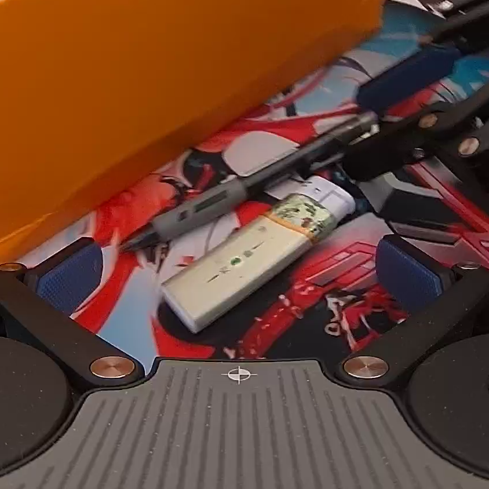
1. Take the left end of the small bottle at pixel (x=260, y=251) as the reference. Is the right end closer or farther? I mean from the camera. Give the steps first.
Ends: right (x=343, y=185); left (x=175, y=314)
Axis, left to right (right, down, forward): x=0.76, y=-0.57, z=0.31
Result: farther
